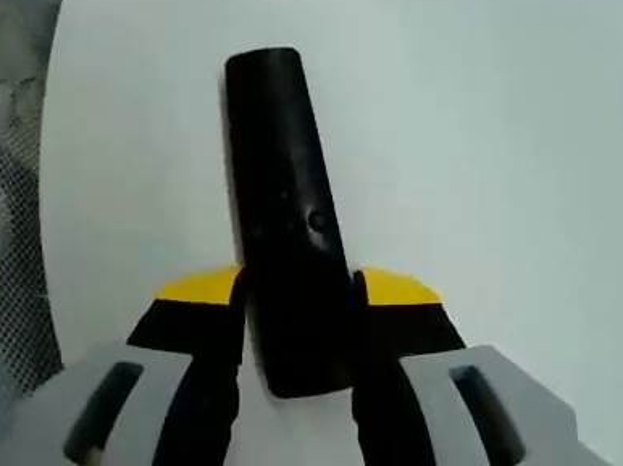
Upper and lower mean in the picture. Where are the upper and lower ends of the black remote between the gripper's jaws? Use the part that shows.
(264, 49) and (315, 395)
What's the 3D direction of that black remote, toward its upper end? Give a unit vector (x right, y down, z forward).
[-0.16, -0.98, 0.12]
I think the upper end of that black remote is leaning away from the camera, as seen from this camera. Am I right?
yes
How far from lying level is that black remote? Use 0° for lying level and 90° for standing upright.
0°
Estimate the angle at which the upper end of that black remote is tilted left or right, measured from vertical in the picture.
8° left
